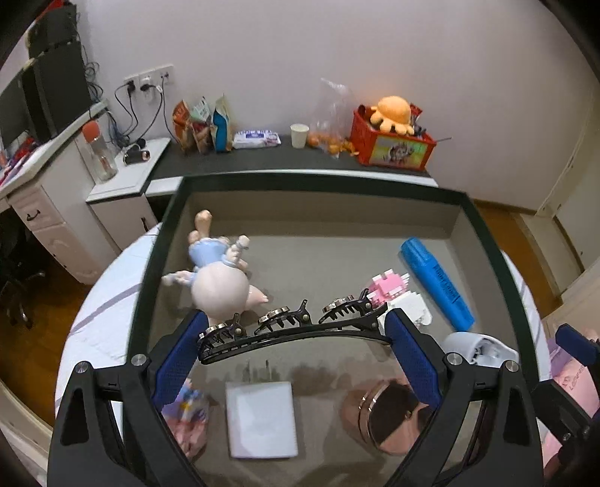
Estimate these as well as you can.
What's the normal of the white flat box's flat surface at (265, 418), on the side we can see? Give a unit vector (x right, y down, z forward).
[0.08, -0.58, -0.81]
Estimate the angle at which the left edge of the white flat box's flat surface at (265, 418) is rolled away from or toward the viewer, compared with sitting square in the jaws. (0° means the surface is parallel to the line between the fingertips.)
toward by 3°
